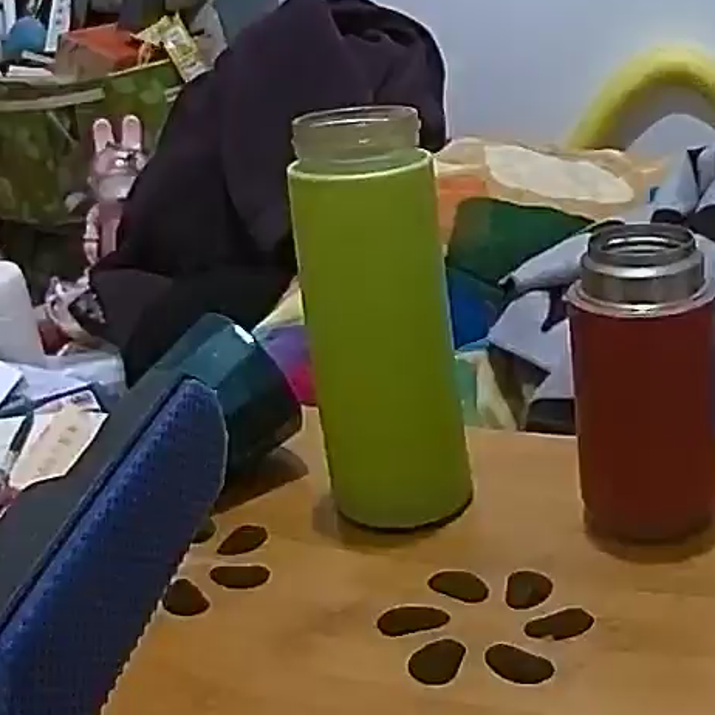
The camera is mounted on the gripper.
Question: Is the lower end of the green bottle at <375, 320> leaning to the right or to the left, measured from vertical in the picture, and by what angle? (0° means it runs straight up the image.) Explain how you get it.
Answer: Ends: lower <407, 529>; upper <352, 108>
Result: 7 degrees right

